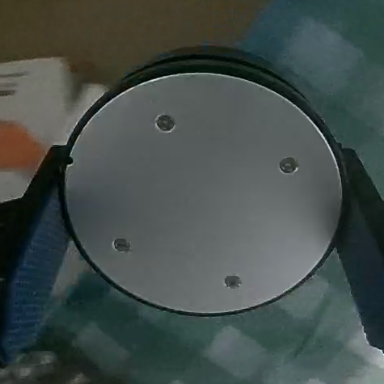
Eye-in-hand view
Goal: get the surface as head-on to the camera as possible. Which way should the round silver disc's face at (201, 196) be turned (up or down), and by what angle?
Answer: Turn it 22 degrees up.
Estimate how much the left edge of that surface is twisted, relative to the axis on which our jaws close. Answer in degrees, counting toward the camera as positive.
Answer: -5
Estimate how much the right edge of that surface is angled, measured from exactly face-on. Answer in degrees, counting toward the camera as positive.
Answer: 5
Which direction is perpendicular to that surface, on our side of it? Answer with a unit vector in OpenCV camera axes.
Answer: [-0.11, 0.36, -0.93]
